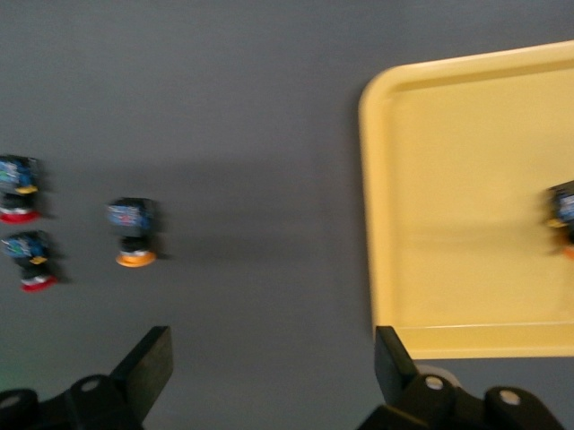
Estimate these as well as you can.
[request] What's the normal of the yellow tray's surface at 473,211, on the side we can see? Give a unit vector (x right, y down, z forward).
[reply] (-0.13, 0.39, -0.91)
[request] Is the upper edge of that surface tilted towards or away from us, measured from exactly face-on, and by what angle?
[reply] Towards by 24°
